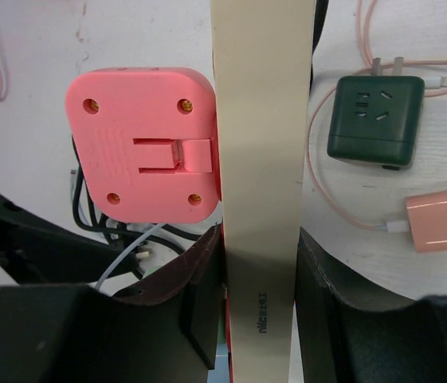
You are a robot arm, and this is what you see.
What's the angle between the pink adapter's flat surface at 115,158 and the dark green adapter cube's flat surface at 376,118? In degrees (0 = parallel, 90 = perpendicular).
34°
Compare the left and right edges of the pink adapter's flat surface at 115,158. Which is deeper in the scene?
Left
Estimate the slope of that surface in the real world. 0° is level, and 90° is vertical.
36°
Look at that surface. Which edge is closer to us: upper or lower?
Upper
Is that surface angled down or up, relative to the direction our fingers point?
Up
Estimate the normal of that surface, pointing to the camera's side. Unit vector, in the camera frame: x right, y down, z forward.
[-0.13, 0.44, -0.89]
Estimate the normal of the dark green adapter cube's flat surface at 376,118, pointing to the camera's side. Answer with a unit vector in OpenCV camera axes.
[-0.55, 0.03, -0.84]
